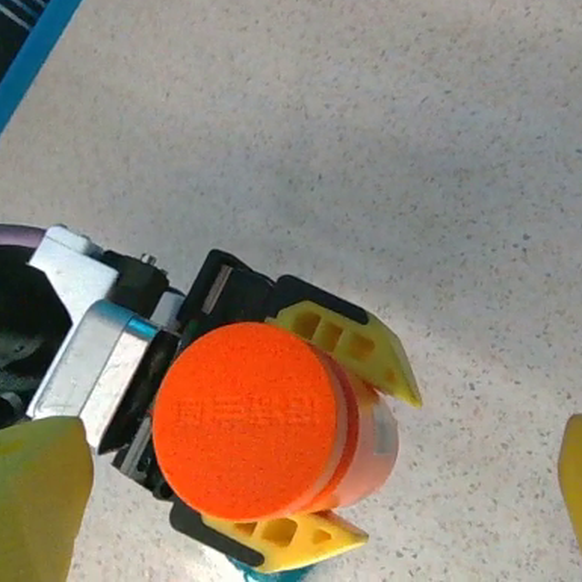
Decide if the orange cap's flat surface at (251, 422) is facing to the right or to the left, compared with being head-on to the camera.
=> Left.
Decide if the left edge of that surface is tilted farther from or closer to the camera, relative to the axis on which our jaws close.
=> Farther.
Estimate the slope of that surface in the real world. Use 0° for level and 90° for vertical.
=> 15°.
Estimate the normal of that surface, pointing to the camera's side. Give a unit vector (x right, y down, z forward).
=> (-0.21, -0.21, -0.95)
